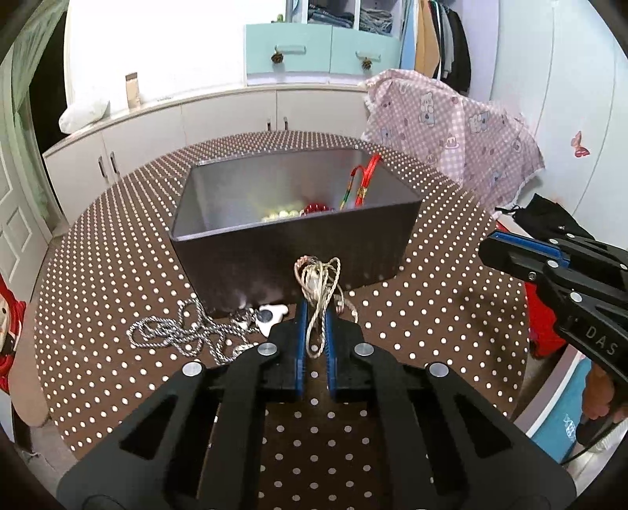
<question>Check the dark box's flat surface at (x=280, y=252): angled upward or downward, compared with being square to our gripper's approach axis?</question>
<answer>downward</answer>
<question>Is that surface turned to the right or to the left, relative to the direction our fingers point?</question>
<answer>to the right</answer>
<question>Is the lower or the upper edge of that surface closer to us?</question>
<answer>the upper edge</answer>
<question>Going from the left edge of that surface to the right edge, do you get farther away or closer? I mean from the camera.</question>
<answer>farther away</answer>
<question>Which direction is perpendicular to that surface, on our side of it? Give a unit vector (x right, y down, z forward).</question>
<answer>[0.31, 0.67, -0.68]</answer>
